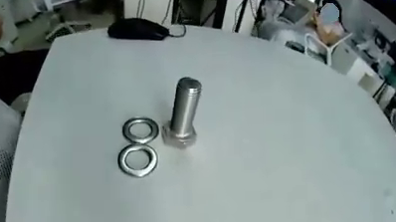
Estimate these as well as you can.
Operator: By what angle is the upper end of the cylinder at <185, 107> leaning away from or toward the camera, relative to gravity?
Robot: 1° away.
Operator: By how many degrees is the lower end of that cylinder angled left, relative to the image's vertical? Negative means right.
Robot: 10
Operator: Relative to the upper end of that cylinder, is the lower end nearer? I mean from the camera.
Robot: No.
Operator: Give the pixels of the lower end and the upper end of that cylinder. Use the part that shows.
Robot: <179, 138> and <190, 77>
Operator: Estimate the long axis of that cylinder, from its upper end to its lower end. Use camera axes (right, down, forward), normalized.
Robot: x=-0.20, y=0.76, z=0.62
